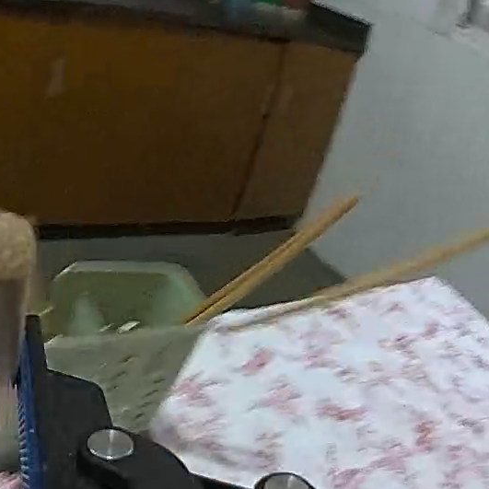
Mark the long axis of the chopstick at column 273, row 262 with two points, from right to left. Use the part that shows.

column 357, row 195 and column 186, row 325

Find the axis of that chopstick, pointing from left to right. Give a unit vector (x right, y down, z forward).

x=0.73, y=-0.56, z=-0.40

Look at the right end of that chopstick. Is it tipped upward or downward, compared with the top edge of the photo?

Up.

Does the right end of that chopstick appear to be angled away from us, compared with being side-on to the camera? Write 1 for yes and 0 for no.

0

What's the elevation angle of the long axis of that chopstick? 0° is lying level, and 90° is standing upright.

63 degrees.

